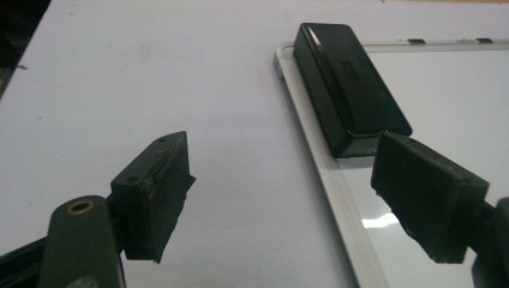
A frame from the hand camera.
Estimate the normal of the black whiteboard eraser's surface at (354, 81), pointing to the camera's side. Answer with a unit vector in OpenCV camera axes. (0.09, -0.55, -0.83)
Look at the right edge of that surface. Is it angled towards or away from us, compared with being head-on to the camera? away
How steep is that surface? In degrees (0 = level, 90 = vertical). 2 deg
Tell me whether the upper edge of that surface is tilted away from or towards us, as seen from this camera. away
